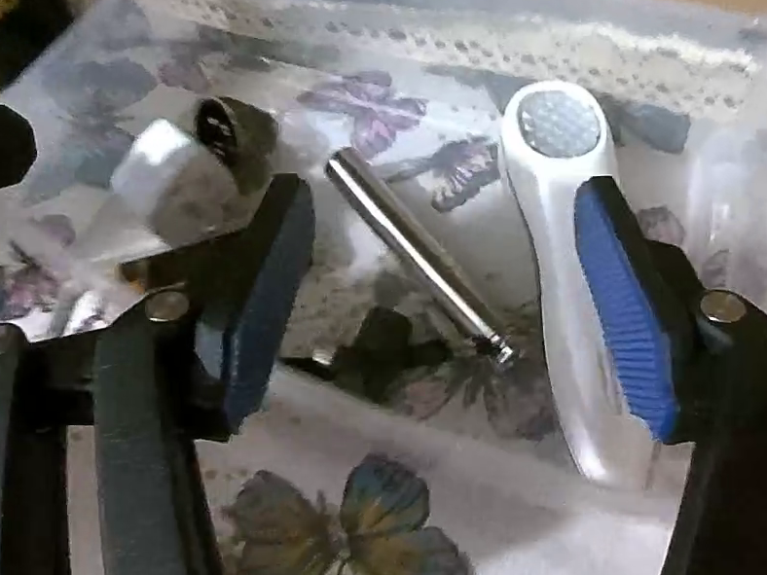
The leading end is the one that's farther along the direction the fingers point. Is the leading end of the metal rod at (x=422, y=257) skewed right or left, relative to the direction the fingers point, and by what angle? left by 41 degrees
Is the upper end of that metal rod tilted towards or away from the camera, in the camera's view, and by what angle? away by 23 degrees
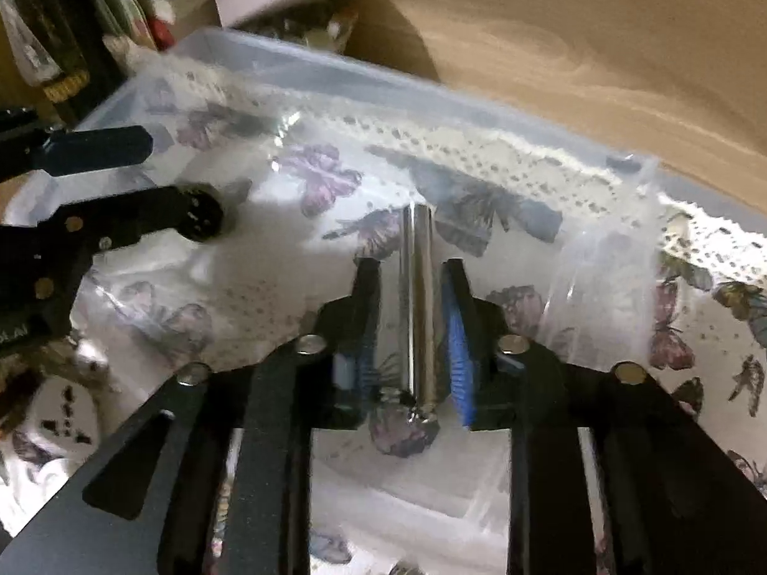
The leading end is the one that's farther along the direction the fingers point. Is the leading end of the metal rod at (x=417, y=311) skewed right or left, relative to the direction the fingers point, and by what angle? left by 1 degree
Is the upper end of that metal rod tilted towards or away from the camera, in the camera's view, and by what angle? away by 24 degrees
